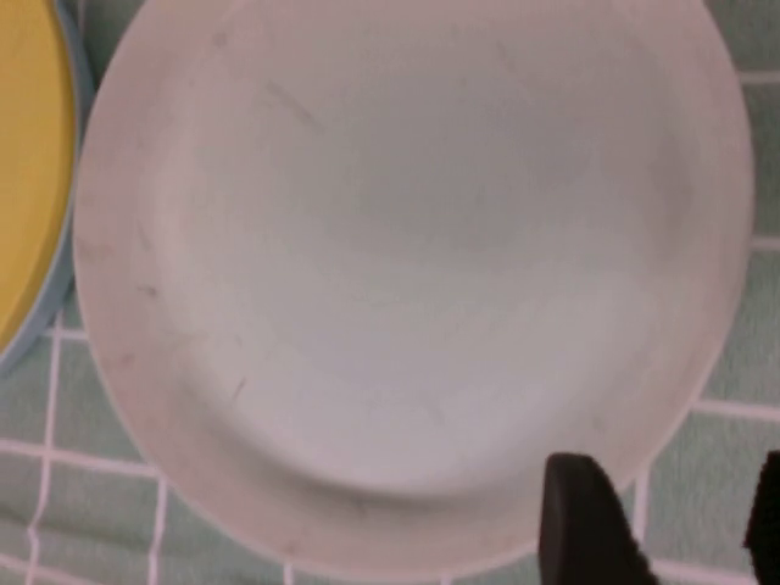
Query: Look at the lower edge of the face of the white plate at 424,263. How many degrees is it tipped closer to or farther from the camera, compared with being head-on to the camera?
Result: 8° closer.
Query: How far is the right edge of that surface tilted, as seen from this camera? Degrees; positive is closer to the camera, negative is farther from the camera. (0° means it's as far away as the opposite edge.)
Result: 15
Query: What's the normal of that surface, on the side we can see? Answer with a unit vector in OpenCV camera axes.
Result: [-0.31, -0.09, -0.95]
